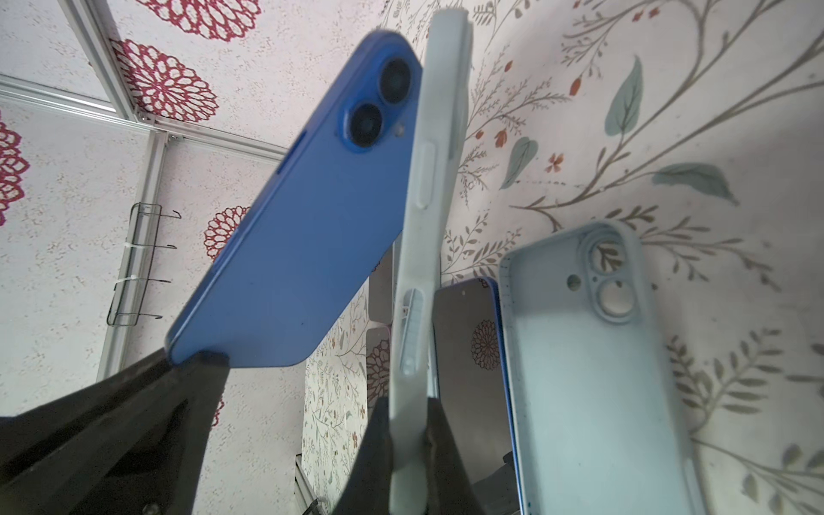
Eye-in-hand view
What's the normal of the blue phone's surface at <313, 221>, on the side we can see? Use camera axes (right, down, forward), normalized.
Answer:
(0.56, 0.61, -0.56)
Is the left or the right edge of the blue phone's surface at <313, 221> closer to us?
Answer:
left
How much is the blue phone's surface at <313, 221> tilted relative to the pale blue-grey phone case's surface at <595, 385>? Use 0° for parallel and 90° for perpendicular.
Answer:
75°
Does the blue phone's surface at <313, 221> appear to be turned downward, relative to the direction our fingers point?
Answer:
yes
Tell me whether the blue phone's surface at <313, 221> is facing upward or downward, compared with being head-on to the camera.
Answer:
down
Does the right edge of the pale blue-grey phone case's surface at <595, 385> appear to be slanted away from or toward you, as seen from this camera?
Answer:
toward
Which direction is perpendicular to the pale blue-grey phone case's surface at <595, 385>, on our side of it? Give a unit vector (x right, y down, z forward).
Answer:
(-0.86, -0.09, -0.50)
